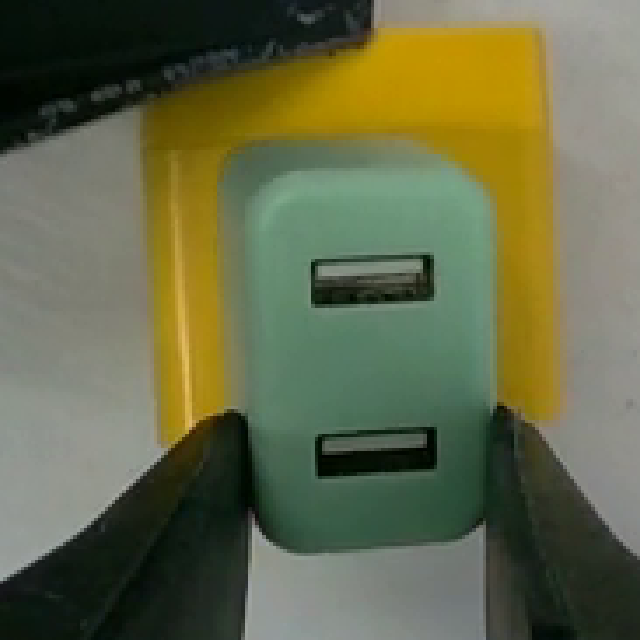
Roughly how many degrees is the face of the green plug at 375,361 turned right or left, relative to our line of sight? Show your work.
Normal (right, down, forward): [0.17, 0.07, -0.98]
Result: 12° right
